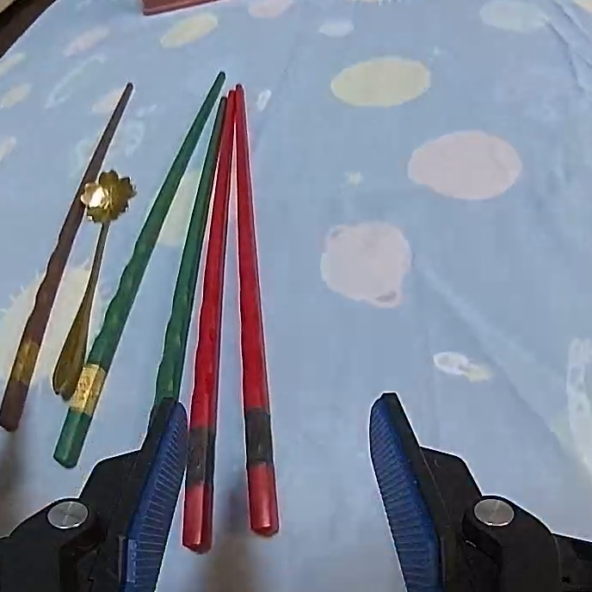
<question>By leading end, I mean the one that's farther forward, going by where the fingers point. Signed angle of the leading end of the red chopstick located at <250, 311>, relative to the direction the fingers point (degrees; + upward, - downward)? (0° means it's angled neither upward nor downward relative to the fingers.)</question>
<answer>36</answer>
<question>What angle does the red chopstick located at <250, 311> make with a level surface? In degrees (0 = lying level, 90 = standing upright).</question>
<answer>0°</answer>
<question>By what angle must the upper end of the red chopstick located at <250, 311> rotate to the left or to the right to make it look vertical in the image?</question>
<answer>Turn it 4° to the right</answer>
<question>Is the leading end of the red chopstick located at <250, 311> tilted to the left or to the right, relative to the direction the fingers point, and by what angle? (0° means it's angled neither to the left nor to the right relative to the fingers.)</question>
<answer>6° to the left</answer>
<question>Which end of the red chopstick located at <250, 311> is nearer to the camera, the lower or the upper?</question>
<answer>The lower end</answer>
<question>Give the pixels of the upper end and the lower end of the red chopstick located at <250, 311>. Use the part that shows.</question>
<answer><238, 84> and <266, 536></answer>
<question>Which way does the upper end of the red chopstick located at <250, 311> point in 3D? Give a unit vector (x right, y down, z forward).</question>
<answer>[-0.10, -0.79, 0.61]</answer>
